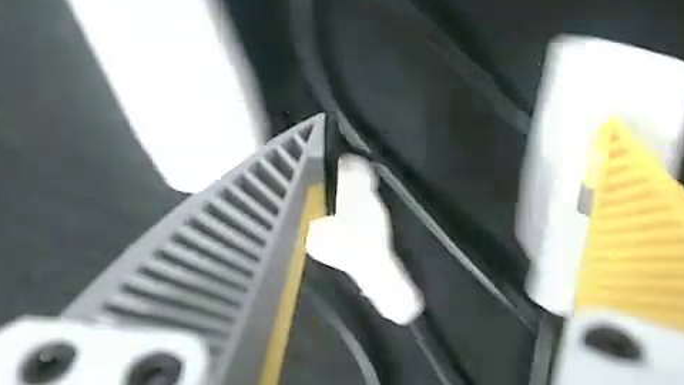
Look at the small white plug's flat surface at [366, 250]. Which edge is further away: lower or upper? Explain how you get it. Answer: Normal (right, down, forward): [-0.02, 0.42, -0.91]
Result: lower
